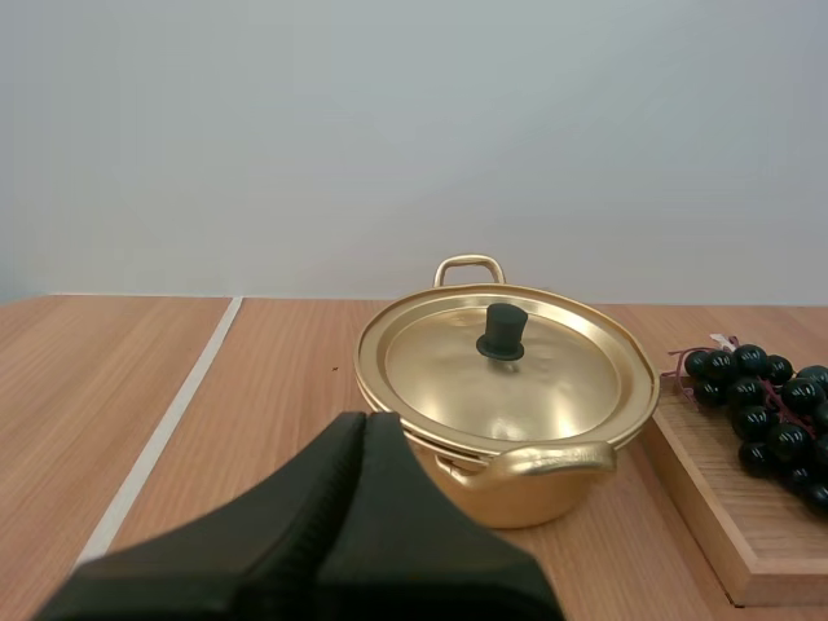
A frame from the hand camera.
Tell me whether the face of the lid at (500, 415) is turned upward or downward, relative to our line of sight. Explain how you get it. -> Normal (right, down, forward): (0.02, -0.88, -0.47)
Result: Upward
